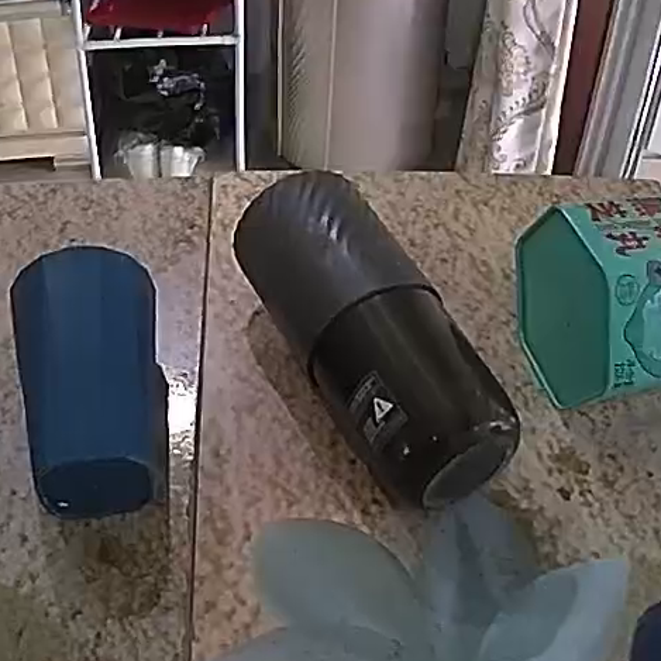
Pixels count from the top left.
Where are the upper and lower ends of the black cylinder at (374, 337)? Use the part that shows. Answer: (273, 184) and (471, 492)
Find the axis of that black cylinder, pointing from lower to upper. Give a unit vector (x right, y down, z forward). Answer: [-0.45, -0.73, 0.51]
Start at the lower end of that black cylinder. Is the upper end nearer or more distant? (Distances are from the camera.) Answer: more distant
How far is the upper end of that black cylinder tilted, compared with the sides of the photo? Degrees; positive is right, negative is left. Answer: -33
